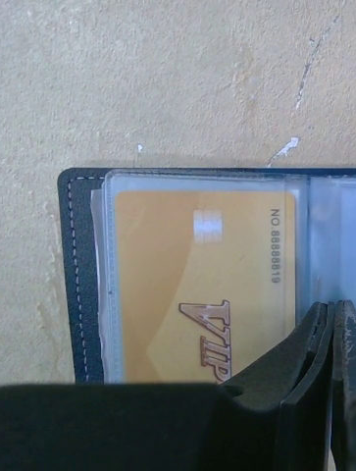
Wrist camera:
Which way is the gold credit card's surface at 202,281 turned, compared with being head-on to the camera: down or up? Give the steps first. Normal (right, down, forward): (-0.22, 0.08, -0.97)
Result: down
